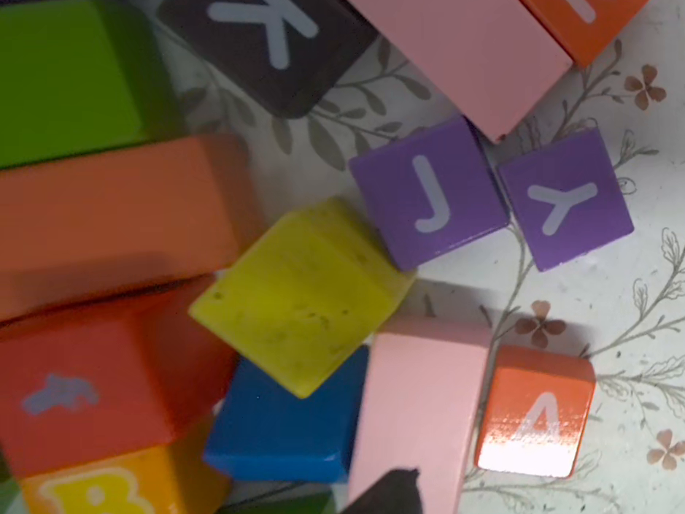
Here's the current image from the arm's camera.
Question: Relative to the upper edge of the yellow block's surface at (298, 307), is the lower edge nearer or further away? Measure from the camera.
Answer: further away

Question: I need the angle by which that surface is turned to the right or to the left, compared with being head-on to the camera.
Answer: to the left by 21°

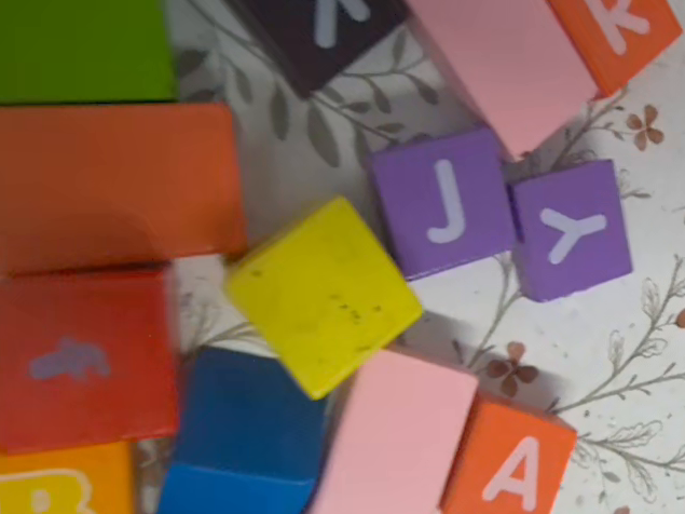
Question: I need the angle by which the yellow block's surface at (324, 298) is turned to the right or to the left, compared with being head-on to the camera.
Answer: to the right by 5°

